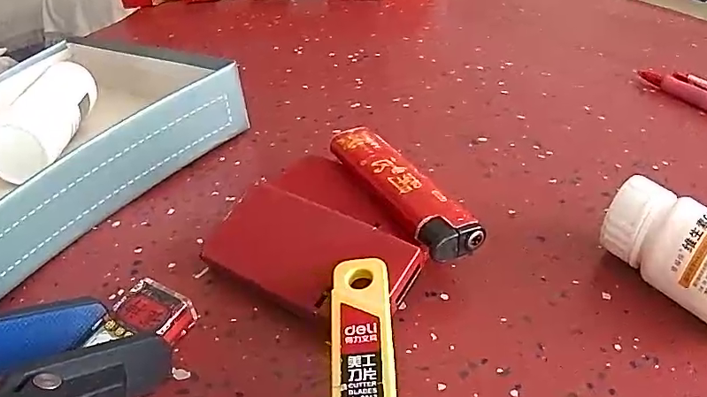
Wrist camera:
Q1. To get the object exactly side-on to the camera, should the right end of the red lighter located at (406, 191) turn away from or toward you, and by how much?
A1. Turn it 47° away from me

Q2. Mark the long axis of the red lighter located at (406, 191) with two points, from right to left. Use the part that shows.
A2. (471, 255) and (340, 129)

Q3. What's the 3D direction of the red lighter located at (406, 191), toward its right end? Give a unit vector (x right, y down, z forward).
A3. (0.44, 0.50, -0.75)

